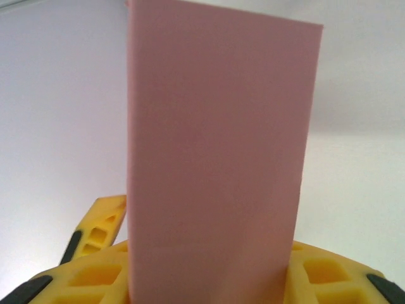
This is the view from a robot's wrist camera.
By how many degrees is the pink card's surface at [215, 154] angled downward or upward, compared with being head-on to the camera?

Down by 11°.

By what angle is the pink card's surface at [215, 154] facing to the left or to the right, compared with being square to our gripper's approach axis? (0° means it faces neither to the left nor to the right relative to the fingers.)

Right by 13°.

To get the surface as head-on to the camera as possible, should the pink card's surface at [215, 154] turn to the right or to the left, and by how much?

Turn it left by 16°.

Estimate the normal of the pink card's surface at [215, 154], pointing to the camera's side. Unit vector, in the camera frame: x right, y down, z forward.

x=0.21, y=0.17, z=-0.96

